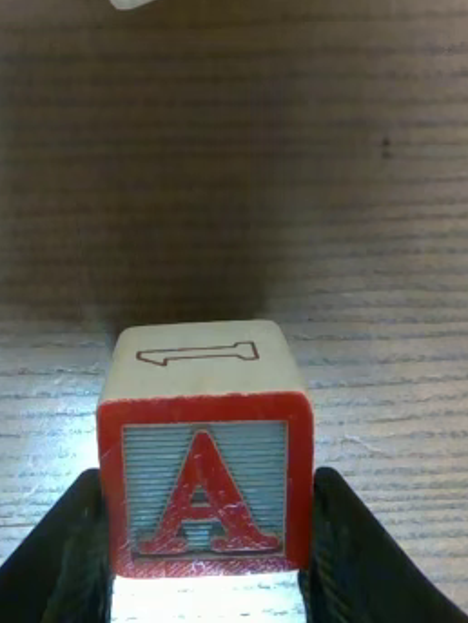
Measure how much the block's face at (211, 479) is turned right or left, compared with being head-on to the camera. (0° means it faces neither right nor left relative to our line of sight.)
3° right
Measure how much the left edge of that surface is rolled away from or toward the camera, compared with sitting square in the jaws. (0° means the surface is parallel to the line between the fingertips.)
1° toward
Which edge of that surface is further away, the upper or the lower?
lower
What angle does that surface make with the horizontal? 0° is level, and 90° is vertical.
4°
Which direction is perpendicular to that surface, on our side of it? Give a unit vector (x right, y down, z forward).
[0.08, 0.22, -0.97]
